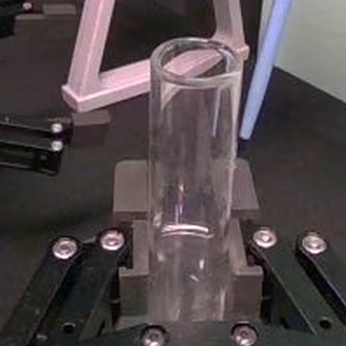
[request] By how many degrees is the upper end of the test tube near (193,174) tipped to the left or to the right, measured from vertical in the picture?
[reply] 4 degrees right.
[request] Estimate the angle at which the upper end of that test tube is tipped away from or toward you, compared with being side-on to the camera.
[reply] 32 degrees toward.
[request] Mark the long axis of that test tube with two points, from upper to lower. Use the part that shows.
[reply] (203,39) and (183,324)
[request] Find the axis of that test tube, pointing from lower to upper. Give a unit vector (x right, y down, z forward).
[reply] [0.06, -0.86, -0.51]
